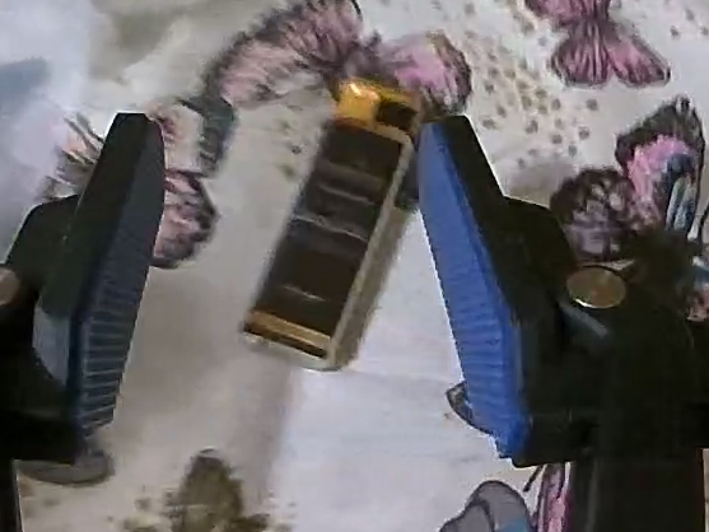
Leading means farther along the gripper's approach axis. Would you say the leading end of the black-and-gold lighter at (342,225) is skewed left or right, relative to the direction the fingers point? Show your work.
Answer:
Ends: upper (391,87); lower (290,361)
Axis, lower to upper (right, down, forward): (0.31, -0.90, 0.32)
Fingers: (-0.08, -0.61, 0.79)
Result: Right
